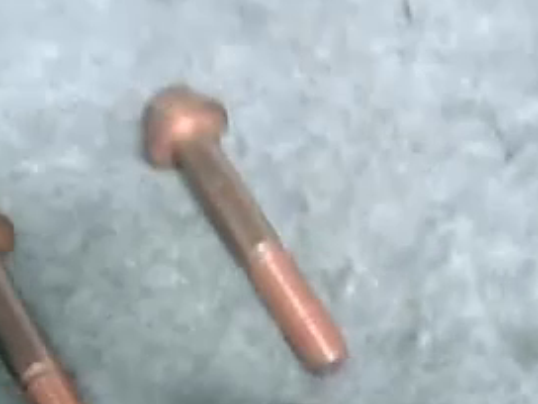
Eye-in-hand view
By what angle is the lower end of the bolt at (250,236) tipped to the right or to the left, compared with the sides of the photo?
32° right
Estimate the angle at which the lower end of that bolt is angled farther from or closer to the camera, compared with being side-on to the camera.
30° closer
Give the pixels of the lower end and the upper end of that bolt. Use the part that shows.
(333,369) and (160,91)
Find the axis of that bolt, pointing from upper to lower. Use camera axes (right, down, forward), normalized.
[0.47, 0.73, -0.51]
